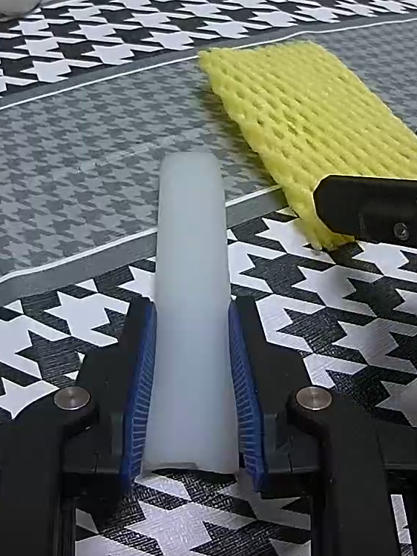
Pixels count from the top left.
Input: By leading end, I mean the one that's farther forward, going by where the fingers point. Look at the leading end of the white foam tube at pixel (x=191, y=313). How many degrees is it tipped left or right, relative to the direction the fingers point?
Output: right by 1 degree
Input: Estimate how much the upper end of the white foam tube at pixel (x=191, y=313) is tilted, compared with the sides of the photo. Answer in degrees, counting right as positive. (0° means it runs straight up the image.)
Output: 0
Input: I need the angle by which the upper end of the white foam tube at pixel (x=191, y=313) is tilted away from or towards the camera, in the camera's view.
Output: away by 31 degrees
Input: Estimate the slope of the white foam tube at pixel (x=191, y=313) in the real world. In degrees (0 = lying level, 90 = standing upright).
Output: 2 degrees
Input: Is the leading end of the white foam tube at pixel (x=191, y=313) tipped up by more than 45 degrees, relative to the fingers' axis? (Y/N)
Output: N
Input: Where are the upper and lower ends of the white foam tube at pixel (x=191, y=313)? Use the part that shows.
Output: (x=192, y=152) and (x=190, y=473)
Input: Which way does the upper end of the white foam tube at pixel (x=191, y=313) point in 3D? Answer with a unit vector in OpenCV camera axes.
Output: (-0.02, -0.85, 0.53)
